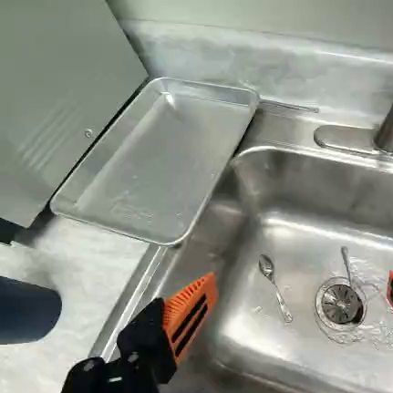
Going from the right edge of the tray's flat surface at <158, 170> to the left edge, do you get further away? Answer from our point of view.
yes

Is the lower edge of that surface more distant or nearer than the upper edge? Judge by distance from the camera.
nearer

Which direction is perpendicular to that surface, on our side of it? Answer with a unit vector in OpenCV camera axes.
x=-0.38, y=-0.51, z=-0.77

